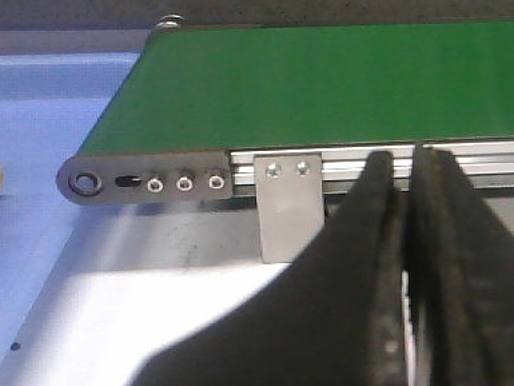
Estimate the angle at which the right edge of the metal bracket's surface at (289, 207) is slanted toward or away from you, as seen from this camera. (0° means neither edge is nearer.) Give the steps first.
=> Normal (right, down, forward): [-0.09, 0.60, -0.80]
Result: Toward by 3°.
